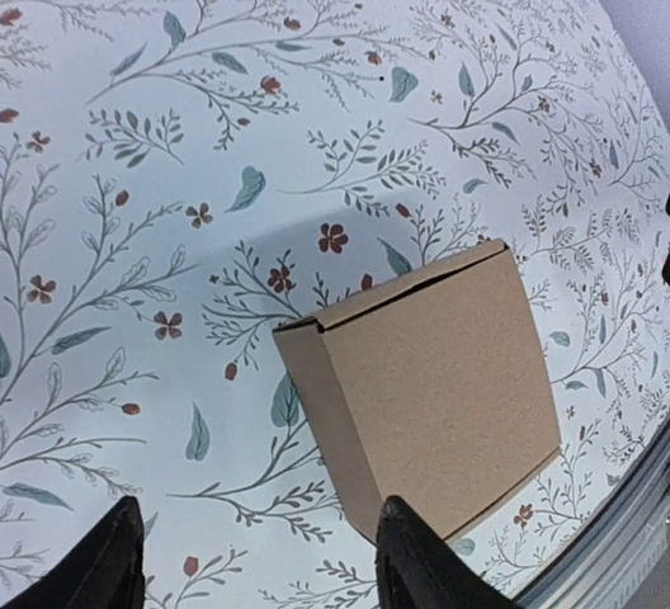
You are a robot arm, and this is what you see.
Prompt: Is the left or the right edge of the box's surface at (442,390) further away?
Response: right

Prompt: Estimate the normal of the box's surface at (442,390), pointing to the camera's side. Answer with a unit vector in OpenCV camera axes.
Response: (0.37, -0.11, -0.92)

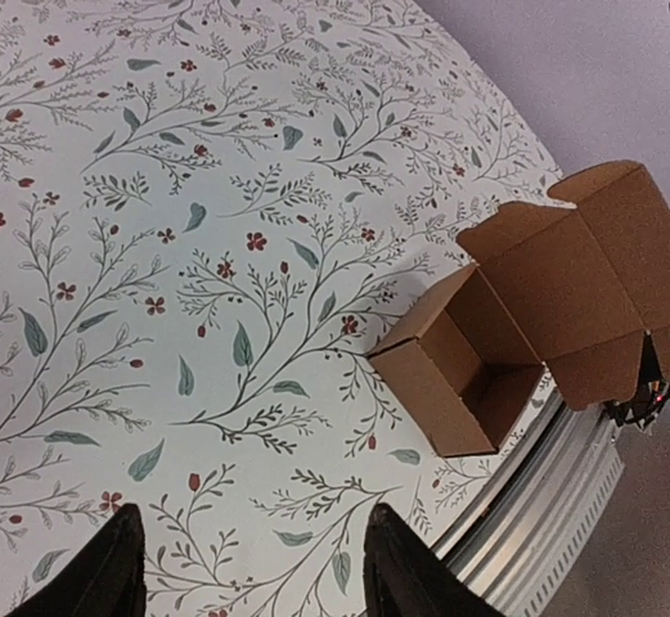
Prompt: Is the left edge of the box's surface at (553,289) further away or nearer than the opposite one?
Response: further away

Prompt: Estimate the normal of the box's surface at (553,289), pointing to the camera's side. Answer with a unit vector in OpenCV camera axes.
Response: (-0.65, 0.57, -0.51)

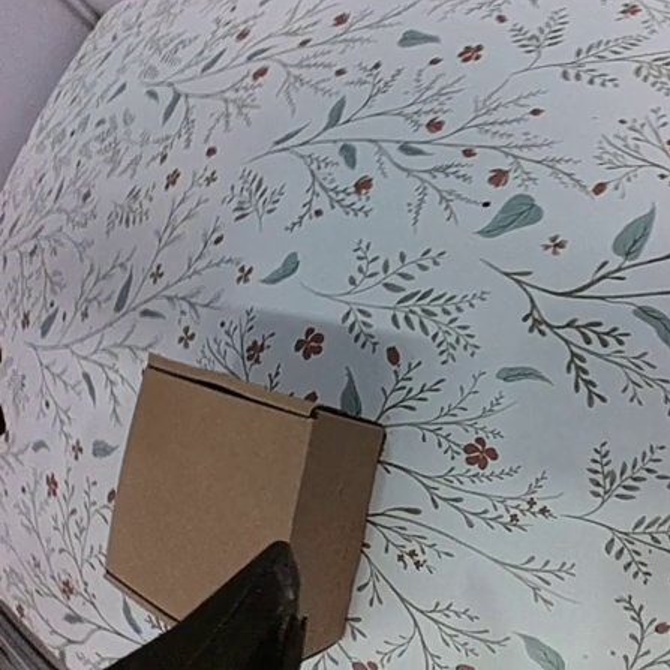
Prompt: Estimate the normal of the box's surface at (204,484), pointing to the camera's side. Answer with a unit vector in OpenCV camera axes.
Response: (-0.48, -0.28, -0.83)

